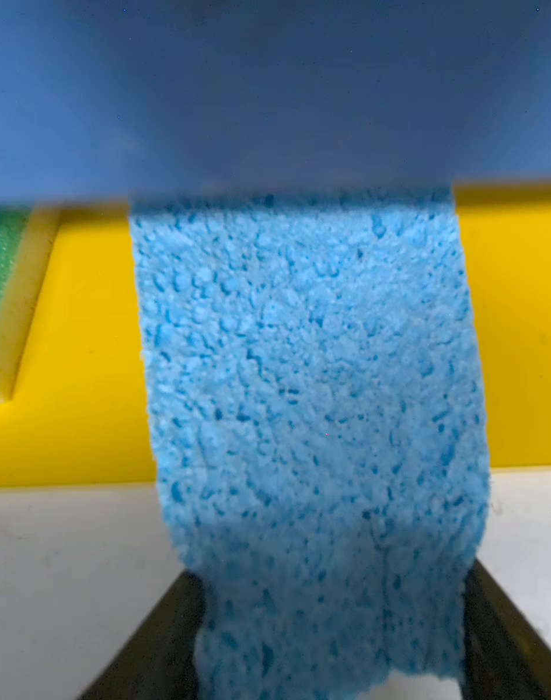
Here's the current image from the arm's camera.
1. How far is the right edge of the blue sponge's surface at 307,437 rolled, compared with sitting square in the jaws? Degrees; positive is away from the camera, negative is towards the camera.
2
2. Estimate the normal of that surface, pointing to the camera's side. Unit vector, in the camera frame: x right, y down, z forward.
x=-0.09, y=-0.13, z=-0.99
